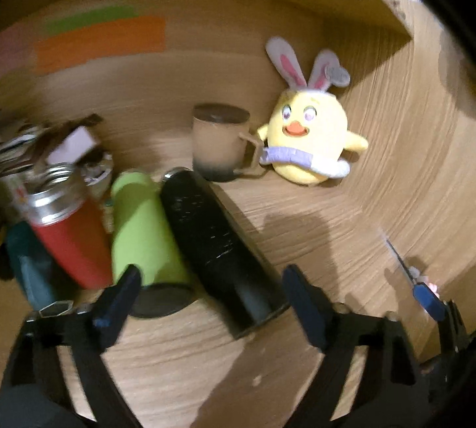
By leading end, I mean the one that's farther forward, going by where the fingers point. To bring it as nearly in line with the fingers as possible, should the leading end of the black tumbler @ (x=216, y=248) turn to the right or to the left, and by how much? turn it to the right by 29°
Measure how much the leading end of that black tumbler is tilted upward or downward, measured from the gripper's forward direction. upward by 31°
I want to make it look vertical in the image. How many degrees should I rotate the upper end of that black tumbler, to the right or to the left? turn it to the right by 31°
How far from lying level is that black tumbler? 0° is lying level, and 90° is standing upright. 1°
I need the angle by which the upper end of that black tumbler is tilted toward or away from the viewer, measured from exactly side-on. away from the viewer by 37°
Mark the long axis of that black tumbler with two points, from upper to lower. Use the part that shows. (x=170, y=170) and (x=262, y=325)
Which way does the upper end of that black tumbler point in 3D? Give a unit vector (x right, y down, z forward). [-0.51, -0.66, 0.56]
